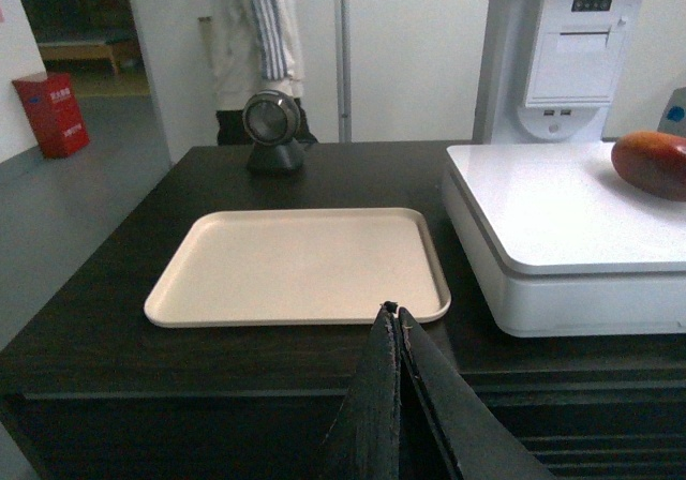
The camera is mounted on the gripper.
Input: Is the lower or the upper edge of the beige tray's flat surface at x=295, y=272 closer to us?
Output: lower
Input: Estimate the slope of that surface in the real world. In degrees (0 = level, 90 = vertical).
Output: 1°
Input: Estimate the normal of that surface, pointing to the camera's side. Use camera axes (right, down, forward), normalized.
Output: (-0.04, -0.85, -0.52)
